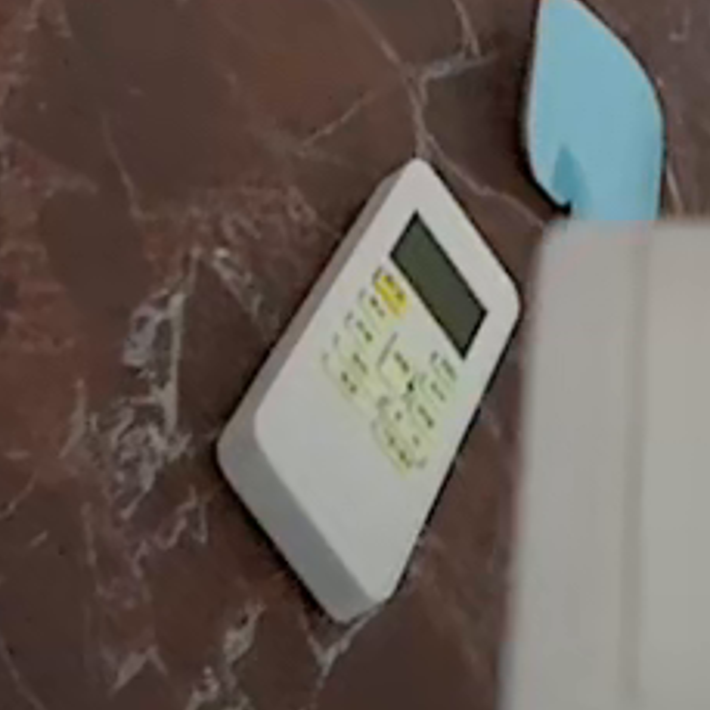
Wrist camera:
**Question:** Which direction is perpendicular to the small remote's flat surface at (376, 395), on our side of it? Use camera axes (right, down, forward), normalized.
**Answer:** x=0.73, y=-0.41, z=-0.55

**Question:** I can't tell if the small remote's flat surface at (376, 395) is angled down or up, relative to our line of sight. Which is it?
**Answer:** Up.

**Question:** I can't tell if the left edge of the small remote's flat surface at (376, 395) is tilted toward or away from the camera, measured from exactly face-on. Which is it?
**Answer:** Toward.

